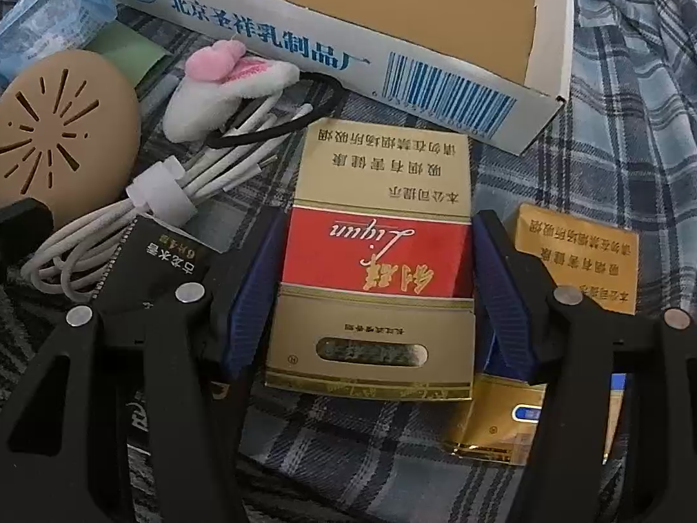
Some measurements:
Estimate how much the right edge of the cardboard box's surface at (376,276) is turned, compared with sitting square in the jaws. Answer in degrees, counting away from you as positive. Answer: 2
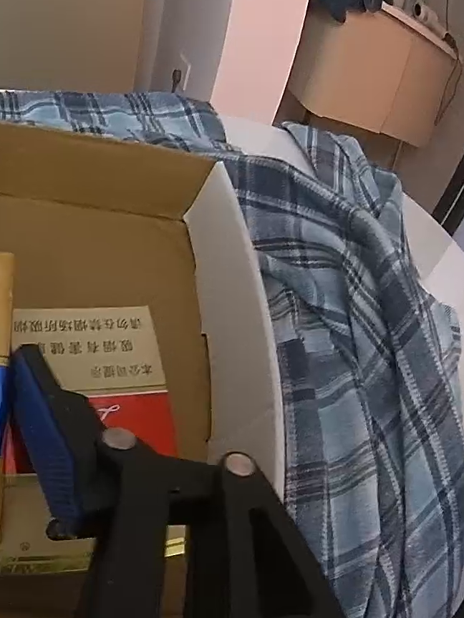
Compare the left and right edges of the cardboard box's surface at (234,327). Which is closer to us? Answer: The right edge.
